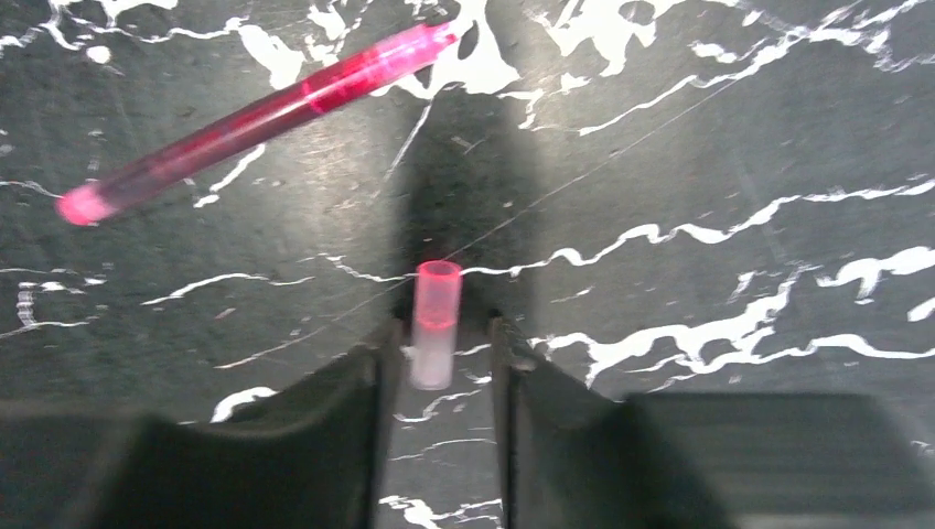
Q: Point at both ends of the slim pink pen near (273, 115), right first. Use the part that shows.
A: (454, 30) and (62, 216)
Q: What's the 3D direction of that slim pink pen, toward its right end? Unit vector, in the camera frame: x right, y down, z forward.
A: x=0.92, y=-0.36, z=-0.15
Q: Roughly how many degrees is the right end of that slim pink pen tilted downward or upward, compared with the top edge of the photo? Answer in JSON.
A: {"direction": "up", "degrees": 25}
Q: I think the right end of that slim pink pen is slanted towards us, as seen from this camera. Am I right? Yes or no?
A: yes
